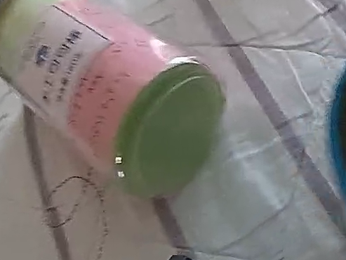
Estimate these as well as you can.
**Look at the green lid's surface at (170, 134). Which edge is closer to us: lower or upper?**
The upper edge.

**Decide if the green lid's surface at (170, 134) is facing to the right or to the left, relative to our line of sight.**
To the right.

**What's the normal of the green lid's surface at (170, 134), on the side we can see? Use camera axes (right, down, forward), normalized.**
x=0.69, y=0.43, z=-0.58

